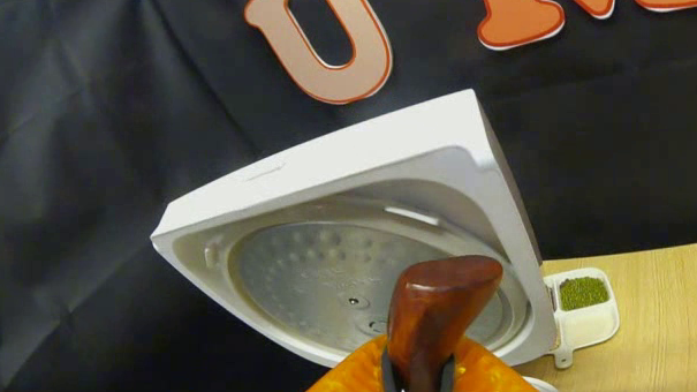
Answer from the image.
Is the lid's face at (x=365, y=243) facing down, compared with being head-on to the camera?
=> yep
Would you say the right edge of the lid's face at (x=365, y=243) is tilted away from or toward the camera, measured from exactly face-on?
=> toward the camera
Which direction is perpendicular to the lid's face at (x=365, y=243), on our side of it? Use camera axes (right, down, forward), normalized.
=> [-0.29, 0.64, -0.71]
